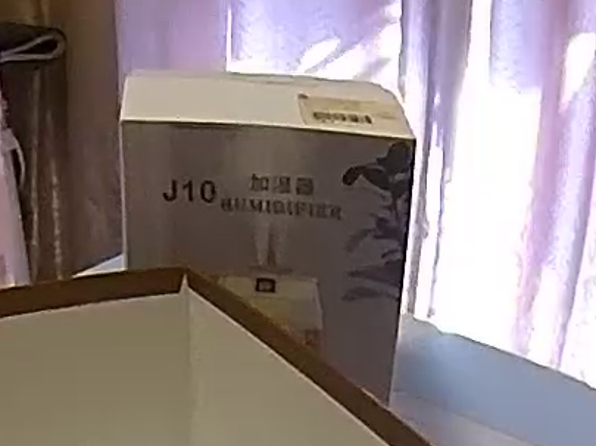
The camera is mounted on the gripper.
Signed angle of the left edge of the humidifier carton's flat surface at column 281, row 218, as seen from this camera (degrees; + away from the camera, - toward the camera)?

-5

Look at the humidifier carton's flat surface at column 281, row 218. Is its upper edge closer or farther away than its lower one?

closer

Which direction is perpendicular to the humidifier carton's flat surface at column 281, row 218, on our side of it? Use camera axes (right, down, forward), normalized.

x=0.09, y=0.30, z=-0.95

